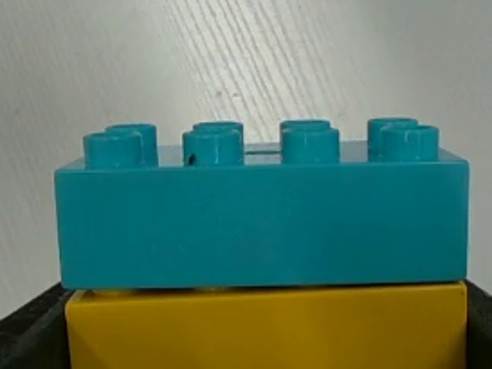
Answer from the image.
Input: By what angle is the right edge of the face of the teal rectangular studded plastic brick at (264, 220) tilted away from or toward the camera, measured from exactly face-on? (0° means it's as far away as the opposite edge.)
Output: away by 1 deg
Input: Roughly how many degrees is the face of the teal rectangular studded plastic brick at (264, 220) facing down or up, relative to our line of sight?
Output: down by 8 deg
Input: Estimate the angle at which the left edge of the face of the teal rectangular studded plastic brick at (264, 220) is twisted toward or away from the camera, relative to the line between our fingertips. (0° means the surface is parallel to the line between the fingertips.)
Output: toward by 3 deg
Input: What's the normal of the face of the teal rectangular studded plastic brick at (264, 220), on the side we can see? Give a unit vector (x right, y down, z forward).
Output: [0.00, 0.10, -1.00]
